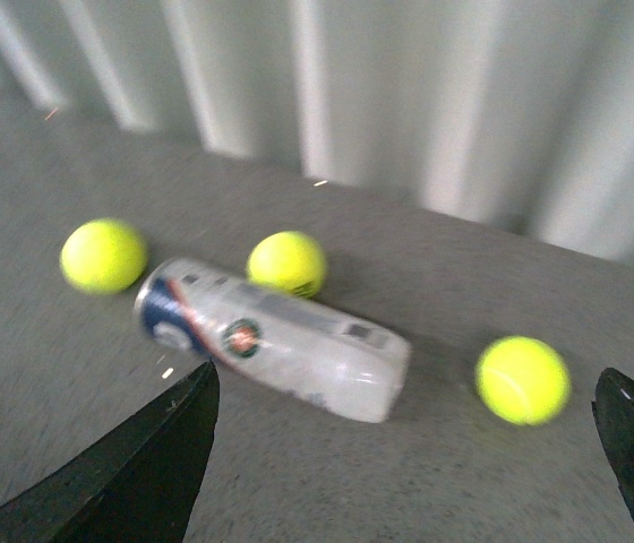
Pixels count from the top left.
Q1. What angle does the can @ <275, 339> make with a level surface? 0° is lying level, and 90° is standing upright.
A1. 0 deg

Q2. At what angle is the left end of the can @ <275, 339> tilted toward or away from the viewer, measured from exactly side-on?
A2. 25 deg away

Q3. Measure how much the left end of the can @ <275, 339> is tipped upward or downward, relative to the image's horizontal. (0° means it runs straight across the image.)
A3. 22 deg up

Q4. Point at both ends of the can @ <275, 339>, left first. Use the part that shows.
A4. <142, 284> and <400, 390>

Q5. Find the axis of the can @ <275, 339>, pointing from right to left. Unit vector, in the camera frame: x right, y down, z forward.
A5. x=-0.88, y=-0.31, z=0.36

